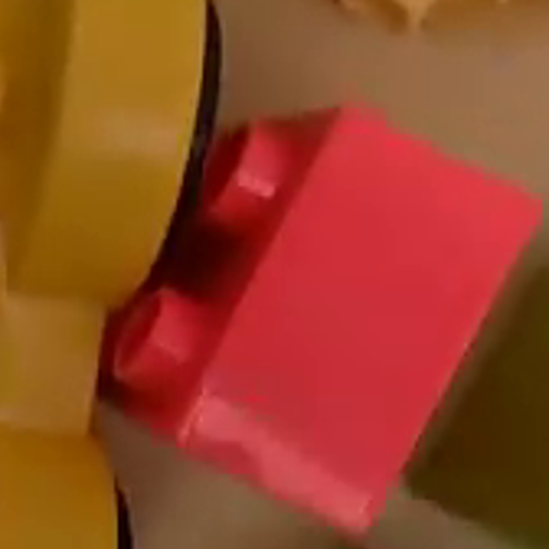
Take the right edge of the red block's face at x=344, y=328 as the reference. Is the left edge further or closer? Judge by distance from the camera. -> closer
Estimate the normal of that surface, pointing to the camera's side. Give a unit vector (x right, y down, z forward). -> (0.32, 0.03, -0.95)
